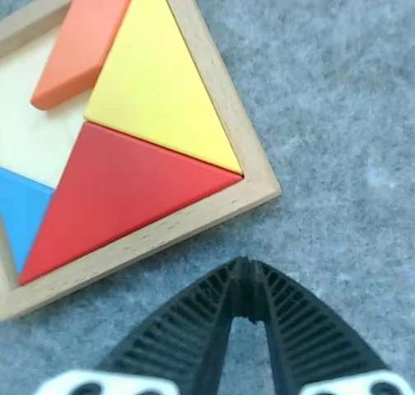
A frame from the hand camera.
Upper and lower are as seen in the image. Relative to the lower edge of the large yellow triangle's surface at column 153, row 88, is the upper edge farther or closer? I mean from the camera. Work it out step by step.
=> Normal (right, down, forward): (-0.31, -0.13, -0.94)
Result: farther
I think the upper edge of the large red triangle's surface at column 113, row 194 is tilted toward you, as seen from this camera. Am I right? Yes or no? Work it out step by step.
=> Normal (right, down, forward): (-0.32, -0.12, -0.94)
Result: no
